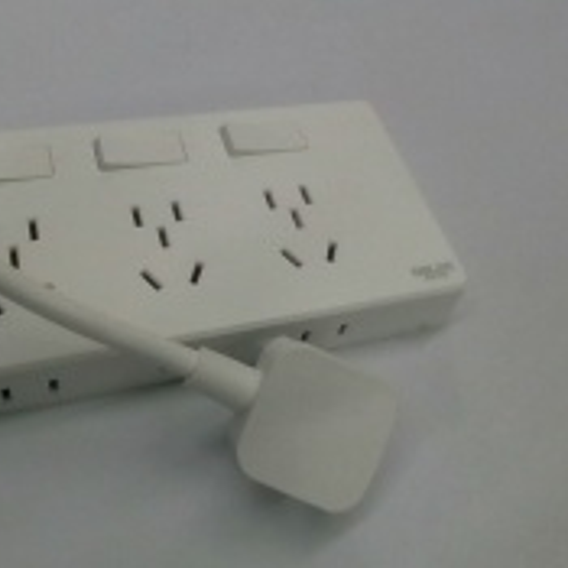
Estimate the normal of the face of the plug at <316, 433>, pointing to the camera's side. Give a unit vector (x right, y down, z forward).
[0.20, 0.09, -0.97]
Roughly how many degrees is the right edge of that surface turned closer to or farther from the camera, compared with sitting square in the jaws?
7 degrees farther
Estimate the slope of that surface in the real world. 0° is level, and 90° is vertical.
37 degrees
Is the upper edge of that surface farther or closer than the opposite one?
closer
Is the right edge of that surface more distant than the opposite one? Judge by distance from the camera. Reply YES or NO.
YES
